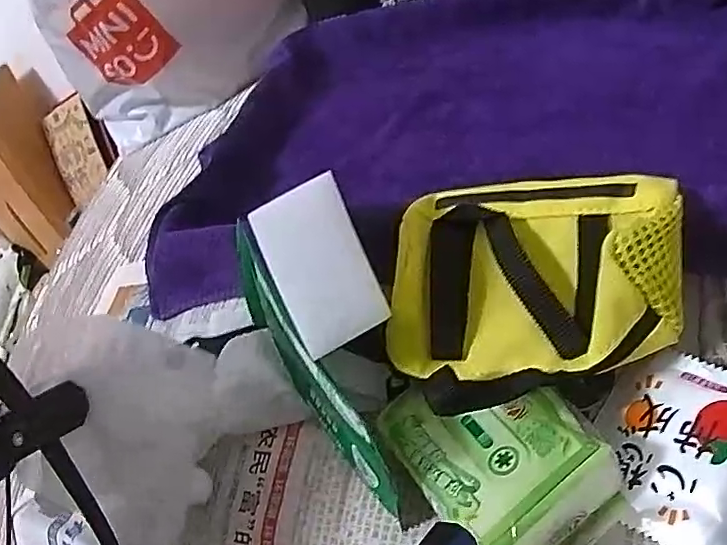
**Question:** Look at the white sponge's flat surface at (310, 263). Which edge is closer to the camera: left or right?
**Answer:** the right edge

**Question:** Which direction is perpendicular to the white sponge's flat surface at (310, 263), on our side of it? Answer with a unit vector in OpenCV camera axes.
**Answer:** [-0.34, 0.04, -0.94]

